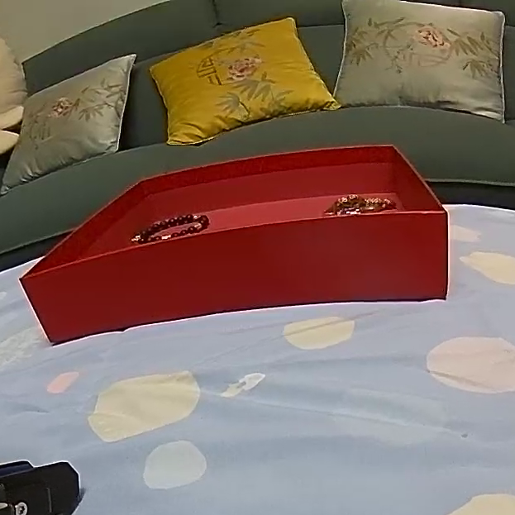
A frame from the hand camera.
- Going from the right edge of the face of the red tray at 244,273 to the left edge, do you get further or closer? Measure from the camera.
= further
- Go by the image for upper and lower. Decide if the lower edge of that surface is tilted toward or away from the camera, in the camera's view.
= away
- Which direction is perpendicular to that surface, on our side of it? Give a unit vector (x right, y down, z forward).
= x=-0.12, y=0.39, z=-0.91
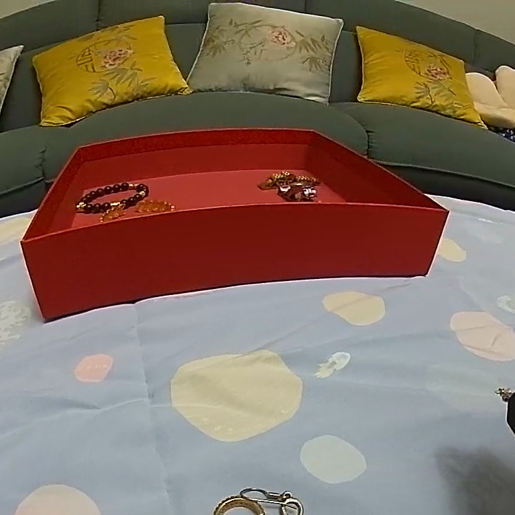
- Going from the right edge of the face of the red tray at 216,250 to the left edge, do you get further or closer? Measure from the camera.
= closer
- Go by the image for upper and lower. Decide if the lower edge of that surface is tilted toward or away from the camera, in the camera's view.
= away
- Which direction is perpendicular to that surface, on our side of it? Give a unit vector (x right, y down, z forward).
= x=0.25, y=0.49, z=-0.84
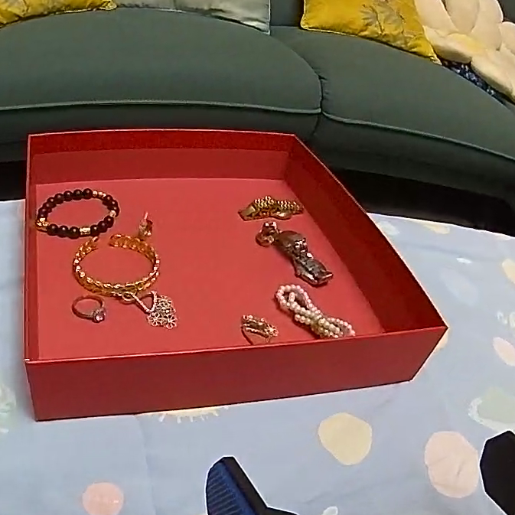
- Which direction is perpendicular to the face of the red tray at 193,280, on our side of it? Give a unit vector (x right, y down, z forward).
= x=0.24, y=-0.77, z=-0.60
